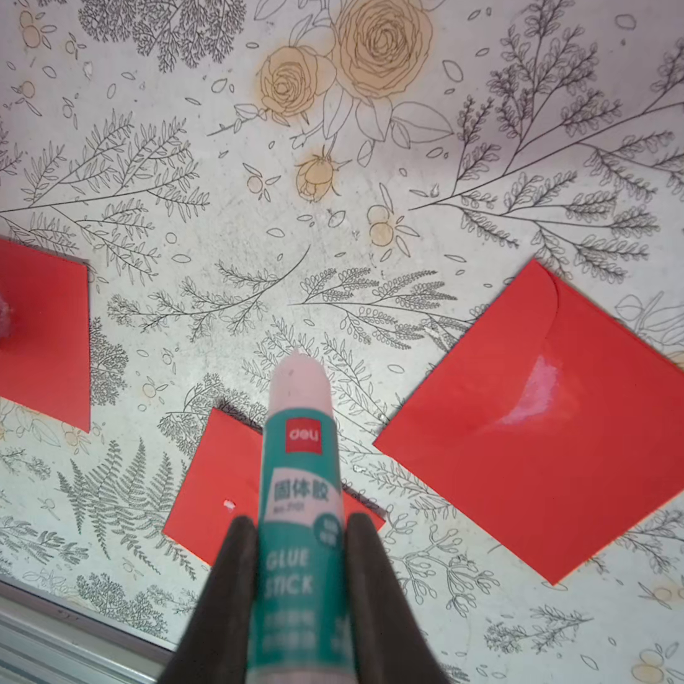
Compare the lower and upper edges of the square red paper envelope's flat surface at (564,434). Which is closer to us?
upper

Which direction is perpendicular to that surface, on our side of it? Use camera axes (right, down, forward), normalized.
x=-0.19, y=0.36, z=-0.91

